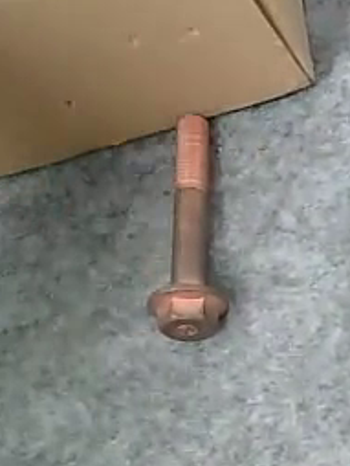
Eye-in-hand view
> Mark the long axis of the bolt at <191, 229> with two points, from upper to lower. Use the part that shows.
<195, 115> and <187, 340>
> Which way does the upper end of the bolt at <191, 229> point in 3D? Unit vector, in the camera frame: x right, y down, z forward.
(0.05, -0.80, 0.59)
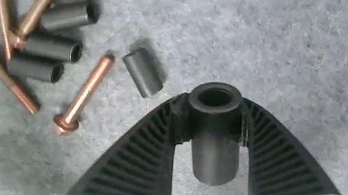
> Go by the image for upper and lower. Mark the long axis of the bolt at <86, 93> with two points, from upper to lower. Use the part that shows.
<110, 55> and <59, 134>
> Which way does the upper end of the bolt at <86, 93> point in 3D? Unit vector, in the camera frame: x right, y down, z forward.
(0.53, -0.77, -0.37)
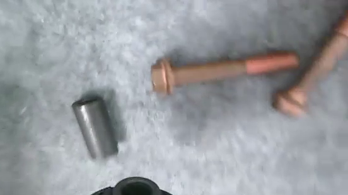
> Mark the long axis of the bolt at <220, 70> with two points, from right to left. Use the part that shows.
<298, 59> and <151, 79>
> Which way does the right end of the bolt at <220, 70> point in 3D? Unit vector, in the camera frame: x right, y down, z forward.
(0.98, -0.13, 0.16)
